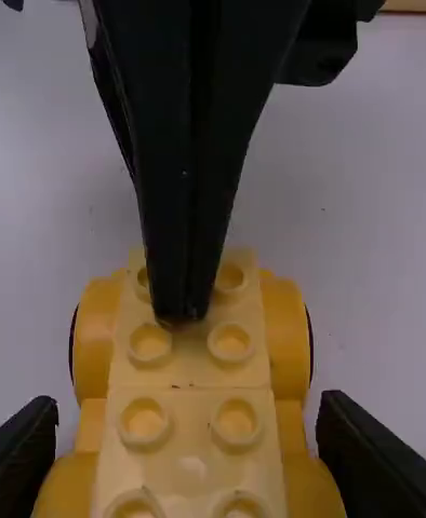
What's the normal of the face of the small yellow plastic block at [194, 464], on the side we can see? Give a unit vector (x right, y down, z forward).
(0.04, -0.67, -0.74)
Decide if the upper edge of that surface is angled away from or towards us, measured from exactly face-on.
Away
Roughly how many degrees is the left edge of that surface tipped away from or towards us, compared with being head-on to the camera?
1° towards
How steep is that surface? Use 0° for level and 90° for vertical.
1°
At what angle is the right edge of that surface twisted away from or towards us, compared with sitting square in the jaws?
1° away
